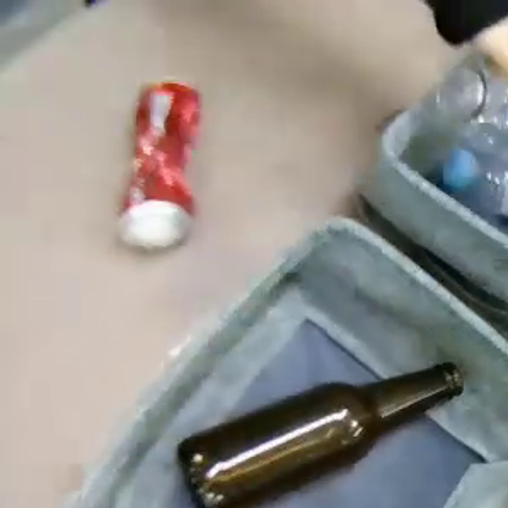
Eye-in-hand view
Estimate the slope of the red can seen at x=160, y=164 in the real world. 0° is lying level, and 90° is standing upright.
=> 2°
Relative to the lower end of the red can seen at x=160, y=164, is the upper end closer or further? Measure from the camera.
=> Further
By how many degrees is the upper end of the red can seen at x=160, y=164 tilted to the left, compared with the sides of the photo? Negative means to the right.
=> -6
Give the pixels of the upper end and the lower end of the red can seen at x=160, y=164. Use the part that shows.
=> x=172, y=82 and x=154, y=247
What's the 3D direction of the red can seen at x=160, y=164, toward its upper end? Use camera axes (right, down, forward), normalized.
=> [-0.05, -0.86, 0.50]
